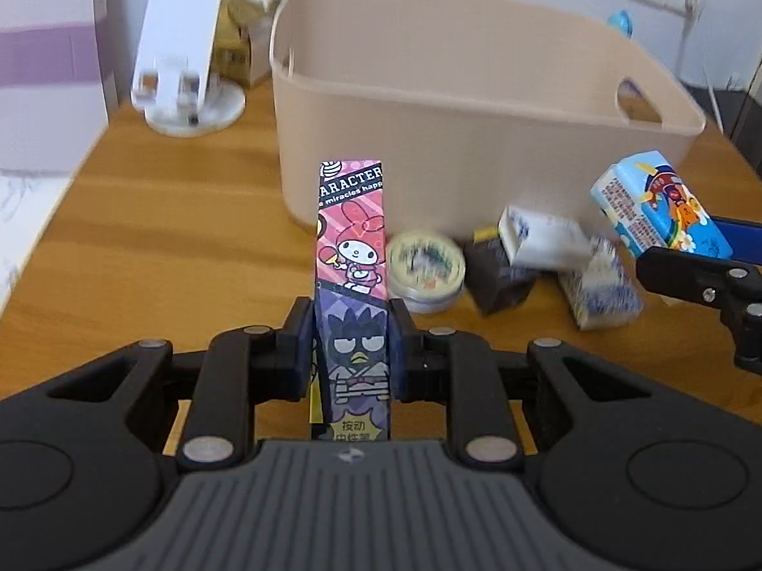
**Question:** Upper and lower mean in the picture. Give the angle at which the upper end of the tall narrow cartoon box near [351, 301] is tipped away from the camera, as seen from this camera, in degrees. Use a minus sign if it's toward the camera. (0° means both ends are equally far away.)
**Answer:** 26

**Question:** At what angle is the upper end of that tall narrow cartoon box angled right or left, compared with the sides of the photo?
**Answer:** Left by 1 degree

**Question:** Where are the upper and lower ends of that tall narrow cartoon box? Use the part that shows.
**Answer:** [349, 160] and [353, 441]

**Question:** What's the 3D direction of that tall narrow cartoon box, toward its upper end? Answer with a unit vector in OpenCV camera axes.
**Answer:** [-0.04, -0.90, 0.43]

